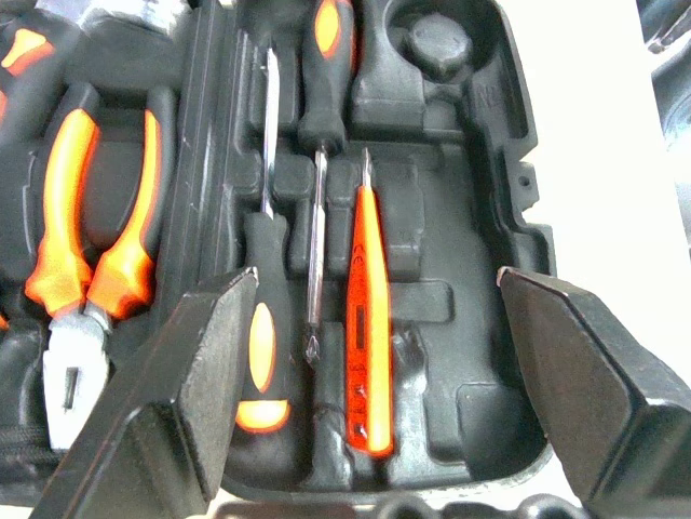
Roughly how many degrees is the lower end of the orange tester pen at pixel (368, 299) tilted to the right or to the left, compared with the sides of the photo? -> 1 degree to the right.
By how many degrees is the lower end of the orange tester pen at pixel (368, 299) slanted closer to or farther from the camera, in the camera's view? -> 17 degrees closer to the camera.
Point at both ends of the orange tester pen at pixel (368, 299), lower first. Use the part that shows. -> (370, 457) and (366, 149)
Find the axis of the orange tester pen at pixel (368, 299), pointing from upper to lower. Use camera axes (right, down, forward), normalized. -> x=-0.01, y=0.94, z=-0.35
